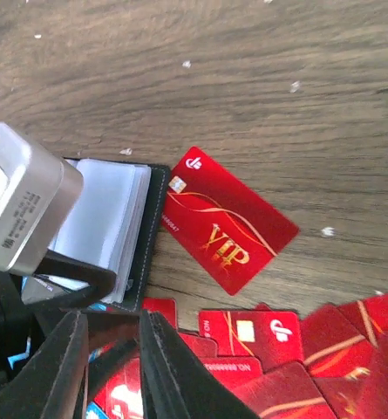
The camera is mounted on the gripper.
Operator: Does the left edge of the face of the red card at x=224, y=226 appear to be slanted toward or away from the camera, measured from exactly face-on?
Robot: Away from the camera.
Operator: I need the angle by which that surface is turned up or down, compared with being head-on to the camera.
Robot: Up by 7°.
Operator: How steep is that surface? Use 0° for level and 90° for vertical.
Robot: 0°.
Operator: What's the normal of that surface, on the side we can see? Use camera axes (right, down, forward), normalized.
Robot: x=-0.36, y=-0.17, z=-0.92
